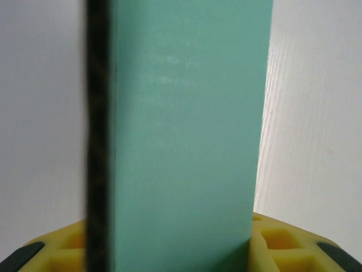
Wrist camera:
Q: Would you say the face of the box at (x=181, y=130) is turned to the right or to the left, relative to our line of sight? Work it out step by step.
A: Normal (right, down, forward): x=0.23, y=0.11, z=-0.97
Result: to the right
